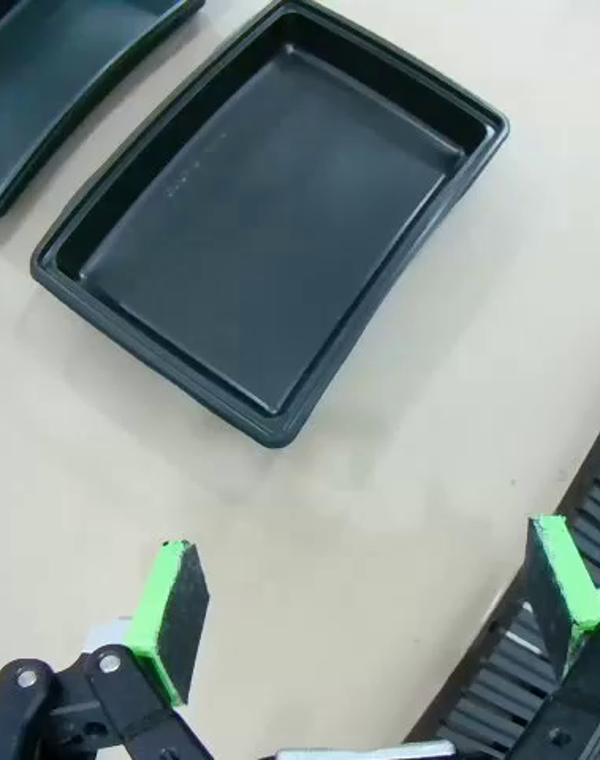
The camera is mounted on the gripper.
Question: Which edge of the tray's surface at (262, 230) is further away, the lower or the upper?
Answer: Upper

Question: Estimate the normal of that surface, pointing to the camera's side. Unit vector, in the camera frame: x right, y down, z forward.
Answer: x=0.03, y=-0.15, z=-0.99

